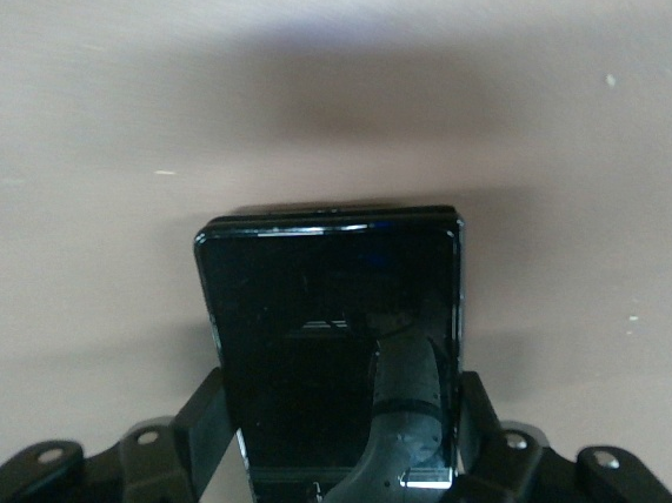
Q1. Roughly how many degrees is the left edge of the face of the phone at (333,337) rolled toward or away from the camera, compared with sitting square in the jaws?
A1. 2 degrees away from the camera.

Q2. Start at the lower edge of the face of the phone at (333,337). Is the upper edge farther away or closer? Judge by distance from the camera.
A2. Closer.

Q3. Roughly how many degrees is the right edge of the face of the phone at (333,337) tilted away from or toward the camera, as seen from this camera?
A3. 8 degrees toward the camera.

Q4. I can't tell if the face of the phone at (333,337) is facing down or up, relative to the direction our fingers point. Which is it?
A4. Down.

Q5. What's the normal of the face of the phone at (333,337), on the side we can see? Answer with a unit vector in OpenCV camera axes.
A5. [-0.12, 0.39, -0.91]

